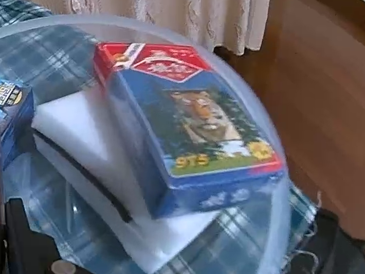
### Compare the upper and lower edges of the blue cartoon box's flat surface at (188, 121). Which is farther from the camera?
Upper.

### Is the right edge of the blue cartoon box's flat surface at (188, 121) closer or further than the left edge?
Further.

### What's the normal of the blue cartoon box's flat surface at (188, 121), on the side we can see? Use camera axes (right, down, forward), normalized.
x=0.30, y=-0.70, z=-0.65

